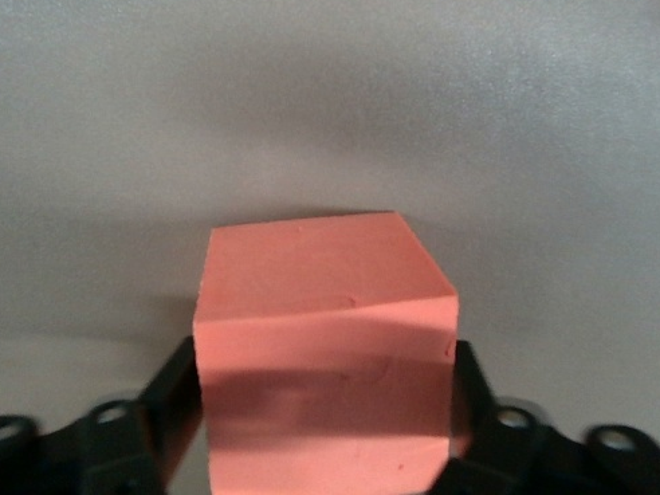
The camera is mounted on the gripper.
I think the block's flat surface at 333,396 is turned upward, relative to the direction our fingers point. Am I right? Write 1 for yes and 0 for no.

0

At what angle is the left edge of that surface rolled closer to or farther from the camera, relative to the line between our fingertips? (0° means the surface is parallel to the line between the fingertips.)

11° closer to the camera

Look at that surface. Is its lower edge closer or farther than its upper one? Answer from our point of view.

farther

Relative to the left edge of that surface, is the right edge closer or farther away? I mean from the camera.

farther away

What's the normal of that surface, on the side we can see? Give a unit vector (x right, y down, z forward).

x=0.14, y=0.39, z=-0.91

